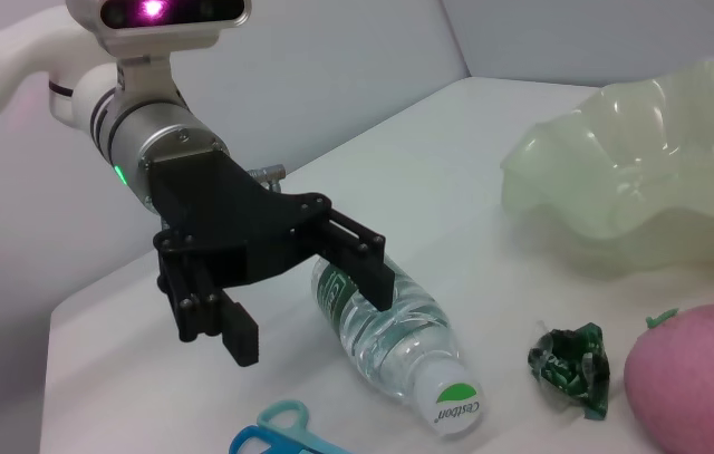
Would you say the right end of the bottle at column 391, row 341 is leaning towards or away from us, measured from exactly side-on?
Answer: towards us
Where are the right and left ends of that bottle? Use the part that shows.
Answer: column 478, row 419 and column 310, row 268
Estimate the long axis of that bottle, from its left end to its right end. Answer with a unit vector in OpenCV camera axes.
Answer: (0.49, 0.33, -0.81)
